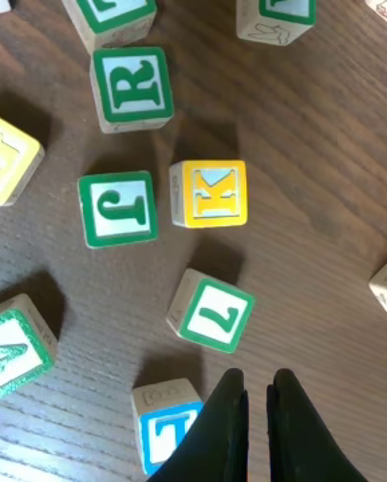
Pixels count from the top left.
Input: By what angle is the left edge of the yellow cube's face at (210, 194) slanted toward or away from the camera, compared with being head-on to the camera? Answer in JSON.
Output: {"direction": "toward", "degrees": 17}
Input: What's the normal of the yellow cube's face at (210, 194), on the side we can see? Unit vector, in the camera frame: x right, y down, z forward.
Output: [0.25, 0.07, -0.97]
